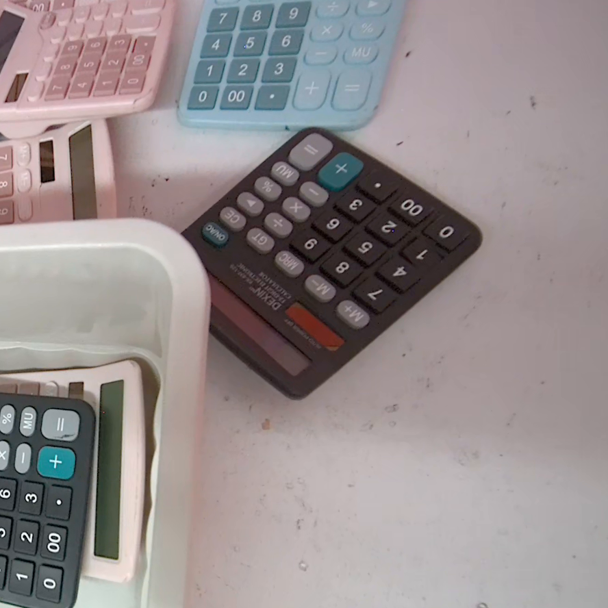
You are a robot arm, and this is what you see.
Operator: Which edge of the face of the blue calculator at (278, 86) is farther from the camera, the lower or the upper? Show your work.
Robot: Normal (right, down, forward): [0.17, -0.24, -0.95]
Result: Upper.
